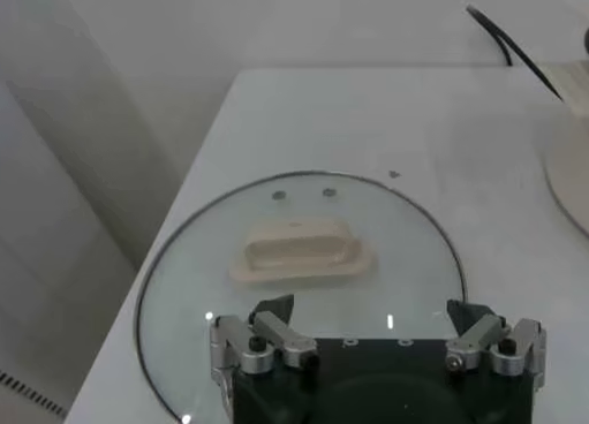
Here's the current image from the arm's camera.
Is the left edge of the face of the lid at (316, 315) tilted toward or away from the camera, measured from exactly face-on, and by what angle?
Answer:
Away by 5 degrees.
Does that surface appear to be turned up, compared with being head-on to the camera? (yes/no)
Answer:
Yes.
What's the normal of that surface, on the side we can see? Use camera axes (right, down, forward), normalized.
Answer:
(-0.11, -0.68, -0.72)
